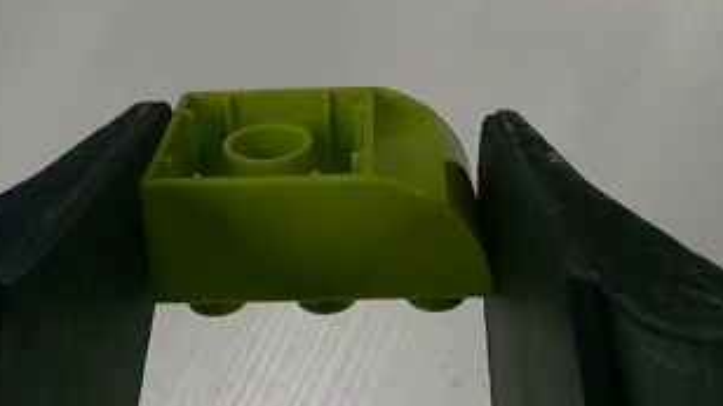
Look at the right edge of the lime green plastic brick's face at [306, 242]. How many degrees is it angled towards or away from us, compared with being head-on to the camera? 4° towards us
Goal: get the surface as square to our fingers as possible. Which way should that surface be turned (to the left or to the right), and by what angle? 0°
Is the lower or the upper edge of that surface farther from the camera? the lower edge
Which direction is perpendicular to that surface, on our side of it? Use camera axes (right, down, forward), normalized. (0.00, 0.43, -0.90)
